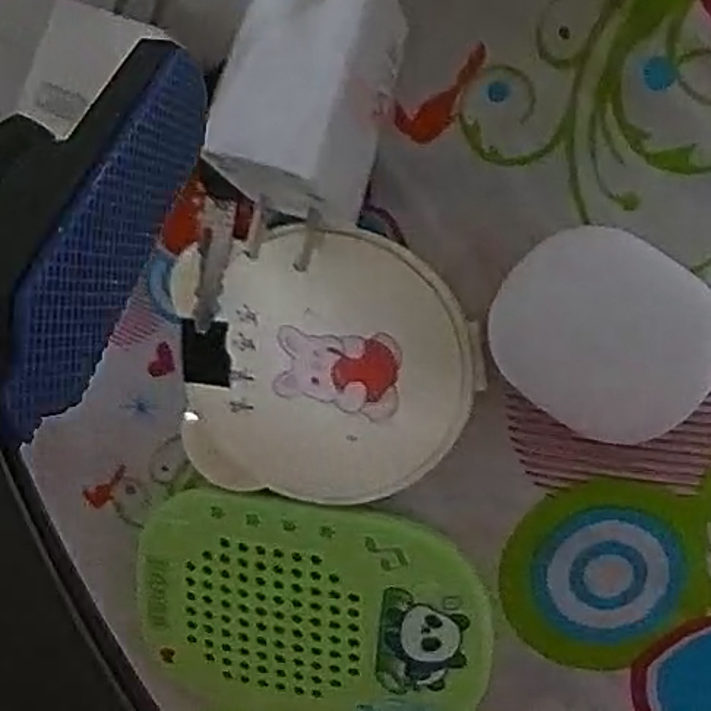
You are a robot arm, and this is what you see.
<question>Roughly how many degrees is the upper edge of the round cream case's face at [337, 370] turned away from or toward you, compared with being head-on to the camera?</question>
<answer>Toward by 4 deg</answer>
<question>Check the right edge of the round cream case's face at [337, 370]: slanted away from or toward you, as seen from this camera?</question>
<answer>Toward</answer>
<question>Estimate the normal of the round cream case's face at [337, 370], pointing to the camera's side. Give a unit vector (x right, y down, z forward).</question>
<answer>(-0.24, 0.04, -0.97)</answer>
